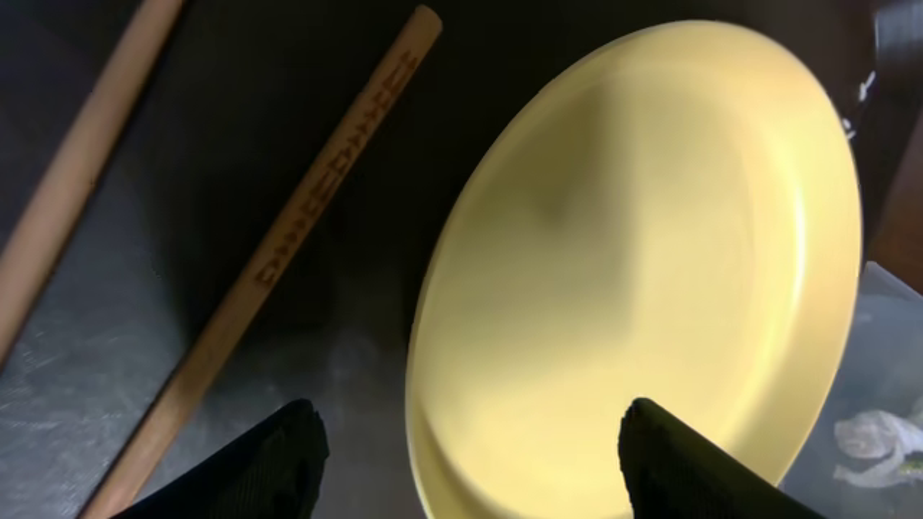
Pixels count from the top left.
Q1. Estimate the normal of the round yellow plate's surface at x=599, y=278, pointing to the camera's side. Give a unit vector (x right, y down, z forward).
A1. (0.40, 0.20, -0.89)

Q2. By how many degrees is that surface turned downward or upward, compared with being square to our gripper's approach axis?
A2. 14 deg up

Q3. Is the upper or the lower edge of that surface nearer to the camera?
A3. Upper

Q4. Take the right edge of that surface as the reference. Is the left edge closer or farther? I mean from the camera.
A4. Closer

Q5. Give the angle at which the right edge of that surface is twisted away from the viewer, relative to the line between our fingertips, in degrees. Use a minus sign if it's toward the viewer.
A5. 24

